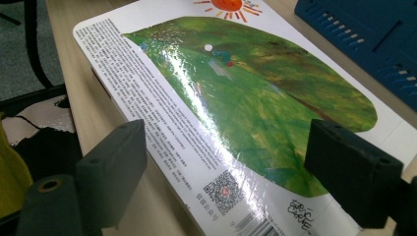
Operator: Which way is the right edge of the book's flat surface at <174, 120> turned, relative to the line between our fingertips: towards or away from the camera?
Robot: Away from the camera
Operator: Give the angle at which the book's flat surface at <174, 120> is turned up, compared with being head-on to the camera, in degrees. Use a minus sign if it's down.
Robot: 26
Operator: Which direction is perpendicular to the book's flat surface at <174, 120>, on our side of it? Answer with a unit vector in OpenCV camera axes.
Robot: x=0.18, y=-0.45, z=-0.88
